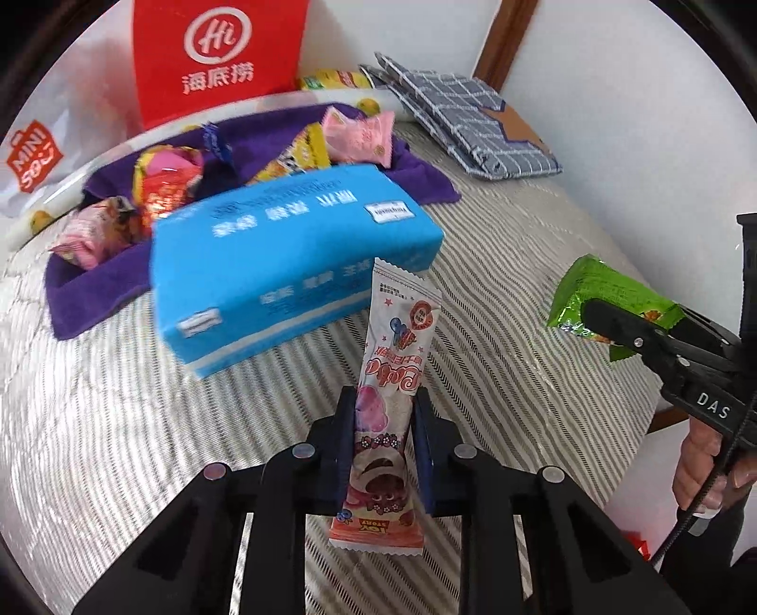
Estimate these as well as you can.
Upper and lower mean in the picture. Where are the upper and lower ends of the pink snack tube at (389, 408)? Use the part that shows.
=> (408, 261) and (367, 551)
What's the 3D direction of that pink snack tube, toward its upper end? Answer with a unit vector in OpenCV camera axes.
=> [0.15, -0.90, 0.40]
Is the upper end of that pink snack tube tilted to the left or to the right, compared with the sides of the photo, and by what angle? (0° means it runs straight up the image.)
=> Right by 8°
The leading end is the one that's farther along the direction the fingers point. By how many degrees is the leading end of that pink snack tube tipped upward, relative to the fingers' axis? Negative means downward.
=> 54
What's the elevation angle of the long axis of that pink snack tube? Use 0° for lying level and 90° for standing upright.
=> 12°
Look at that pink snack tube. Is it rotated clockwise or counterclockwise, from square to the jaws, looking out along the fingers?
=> CW
